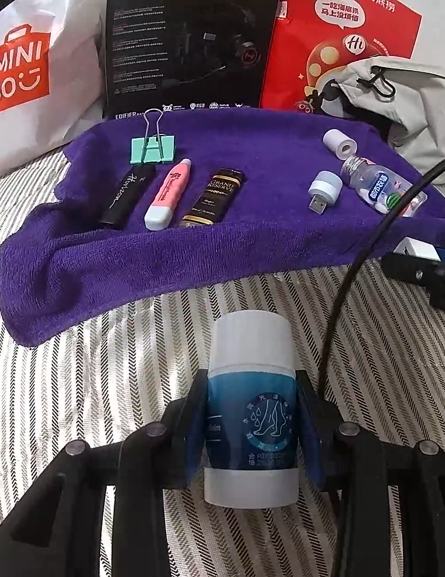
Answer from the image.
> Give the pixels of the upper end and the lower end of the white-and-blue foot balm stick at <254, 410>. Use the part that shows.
<252, 310> and <257, 508>
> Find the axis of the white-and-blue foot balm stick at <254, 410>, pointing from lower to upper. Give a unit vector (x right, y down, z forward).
x=0.03, y=-0.87, z=0.50
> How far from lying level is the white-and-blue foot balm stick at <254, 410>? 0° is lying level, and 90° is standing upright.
7 deg
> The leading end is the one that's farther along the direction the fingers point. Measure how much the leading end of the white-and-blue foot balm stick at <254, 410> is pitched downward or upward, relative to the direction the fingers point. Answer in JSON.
{"direction": "up", "degrees": 49}
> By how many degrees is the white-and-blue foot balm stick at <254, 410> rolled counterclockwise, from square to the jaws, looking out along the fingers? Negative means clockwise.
2
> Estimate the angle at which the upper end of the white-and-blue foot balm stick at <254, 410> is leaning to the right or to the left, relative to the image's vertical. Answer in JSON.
{"direction": "left", "degrees": 1}
